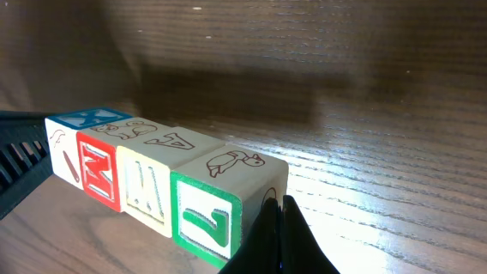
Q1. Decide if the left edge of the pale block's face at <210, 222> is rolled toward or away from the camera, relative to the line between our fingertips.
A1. Away

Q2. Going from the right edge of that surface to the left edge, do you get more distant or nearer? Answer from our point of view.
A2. More distant

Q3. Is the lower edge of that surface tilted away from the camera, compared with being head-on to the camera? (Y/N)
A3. Y

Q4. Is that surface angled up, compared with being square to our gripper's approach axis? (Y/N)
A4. Y

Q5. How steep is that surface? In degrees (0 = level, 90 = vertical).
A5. 8°

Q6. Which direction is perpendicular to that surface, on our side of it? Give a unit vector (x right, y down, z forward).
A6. x=-0.55, y=0.24, z=-0.80

